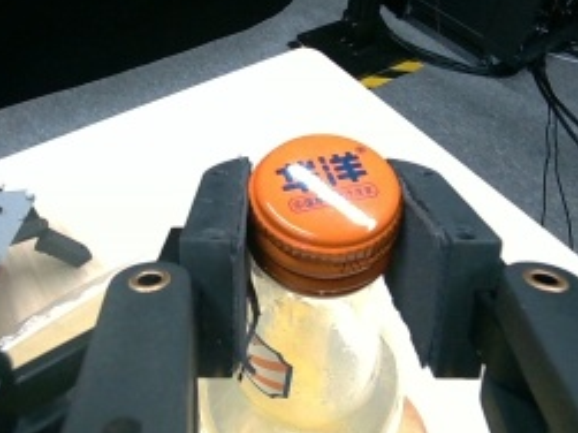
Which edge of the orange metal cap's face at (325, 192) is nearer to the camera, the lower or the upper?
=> Lower.
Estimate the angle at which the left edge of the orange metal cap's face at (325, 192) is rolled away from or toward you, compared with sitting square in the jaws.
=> 0 deg.
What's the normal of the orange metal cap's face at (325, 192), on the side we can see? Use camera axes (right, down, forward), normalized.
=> (0.03, -0.62, -0.79)
